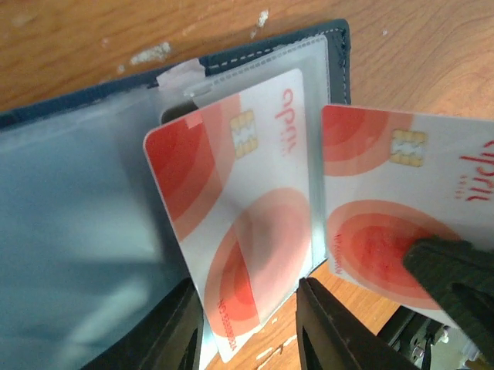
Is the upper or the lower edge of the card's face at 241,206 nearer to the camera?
The upper edge.
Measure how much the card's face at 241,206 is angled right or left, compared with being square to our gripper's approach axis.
45° right.
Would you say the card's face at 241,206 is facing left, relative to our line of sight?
No.
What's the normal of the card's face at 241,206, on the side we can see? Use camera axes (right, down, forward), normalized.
x=0.70, y=0.28, z=-0.66
